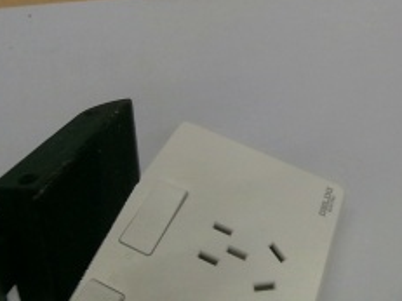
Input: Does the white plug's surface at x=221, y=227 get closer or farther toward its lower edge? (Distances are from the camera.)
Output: closer
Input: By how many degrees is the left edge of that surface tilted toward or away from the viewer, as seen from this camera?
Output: toward the viewer by 6 degrees
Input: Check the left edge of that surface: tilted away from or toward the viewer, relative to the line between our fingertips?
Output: toward the viewer
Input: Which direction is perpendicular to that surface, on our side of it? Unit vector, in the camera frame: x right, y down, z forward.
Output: [0.05, -0.57, -0.82]
